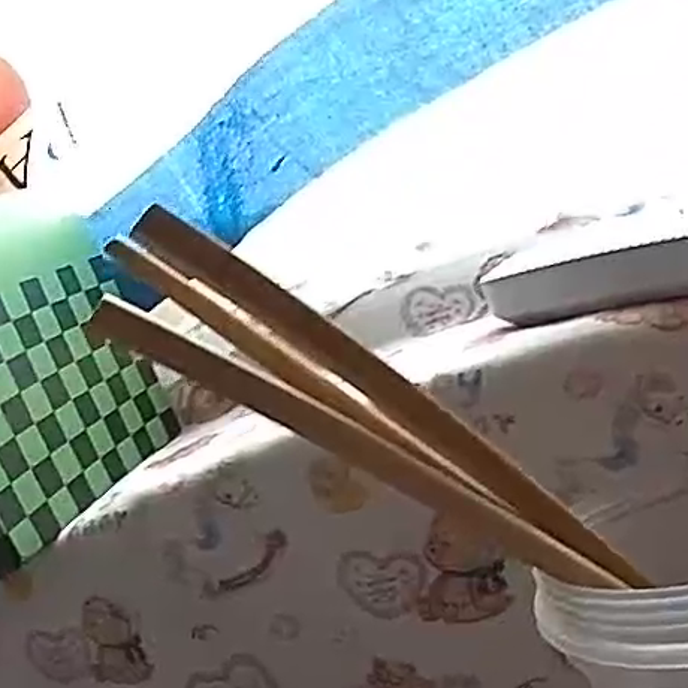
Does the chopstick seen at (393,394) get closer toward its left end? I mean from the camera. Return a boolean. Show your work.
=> Ends: left (139,218); right (640,589)
Axis, right to left (right, down, forward): [-0.77, -0.60, -0.21]
Result: true
